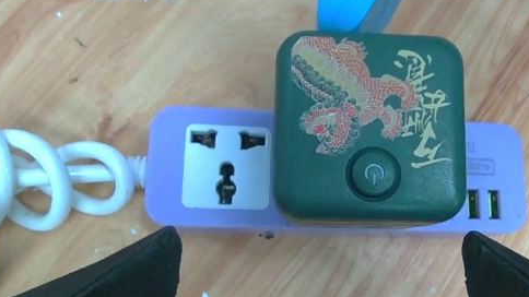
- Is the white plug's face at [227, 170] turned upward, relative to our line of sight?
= Yes
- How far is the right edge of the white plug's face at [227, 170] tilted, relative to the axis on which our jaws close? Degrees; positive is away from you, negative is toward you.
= 8
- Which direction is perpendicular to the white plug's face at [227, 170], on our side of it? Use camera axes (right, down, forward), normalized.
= x=0.02, y=-0.21, z=-0.98
